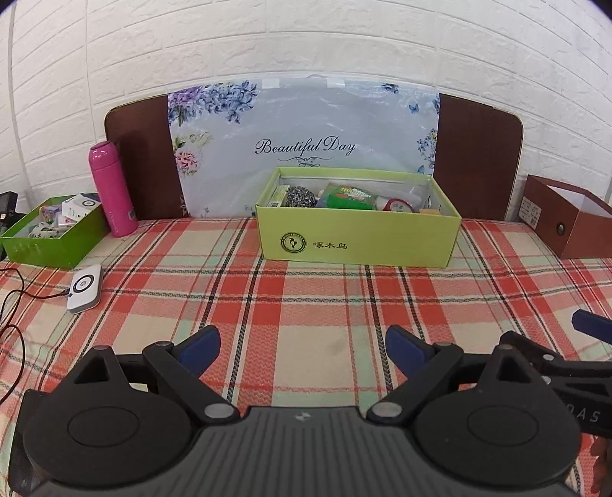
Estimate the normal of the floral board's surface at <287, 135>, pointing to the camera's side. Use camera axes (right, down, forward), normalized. (-0.01, 0.54, -0.84)
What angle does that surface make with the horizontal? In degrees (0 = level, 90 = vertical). 88 degrees
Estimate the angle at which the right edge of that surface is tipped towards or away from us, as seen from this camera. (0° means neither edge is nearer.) 4 degrees towards
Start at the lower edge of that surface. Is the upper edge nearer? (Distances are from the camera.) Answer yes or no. yes
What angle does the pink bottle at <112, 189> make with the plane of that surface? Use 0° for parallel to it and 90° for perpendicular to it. 3 degrees
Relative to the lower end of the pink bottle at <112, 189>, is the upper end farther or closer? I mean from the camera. closer
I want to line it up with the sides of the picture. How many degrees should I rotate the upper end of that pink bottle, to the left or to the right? turn it 16 degrees right
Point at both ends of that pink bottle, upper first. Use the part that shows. <100, 142> and <127, 234>
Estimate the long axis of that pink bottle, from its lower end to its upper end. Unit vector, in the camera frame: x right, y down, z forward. (0.01, -0.81, -0.58)
